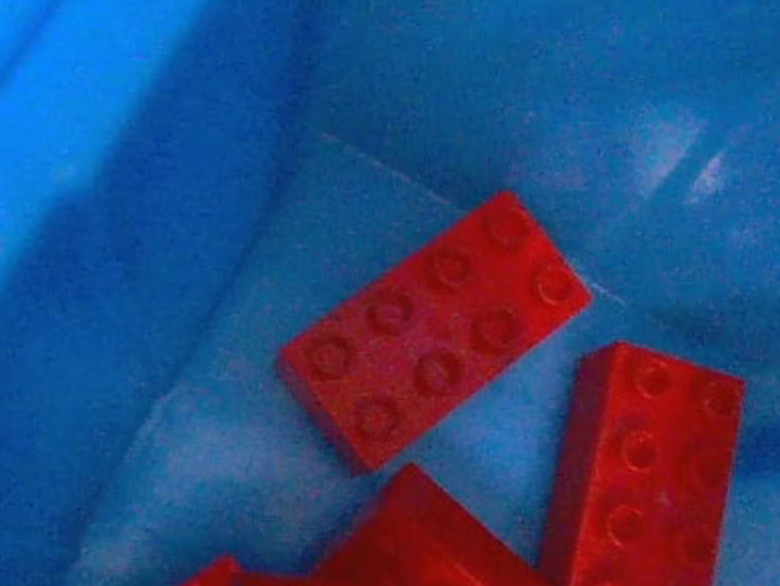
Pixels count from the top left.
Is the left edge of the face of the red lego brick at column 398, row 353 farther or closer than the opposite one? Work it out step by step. Normal (right, down, forward): [0.21, -0.21, -0.95]
Result: Closer
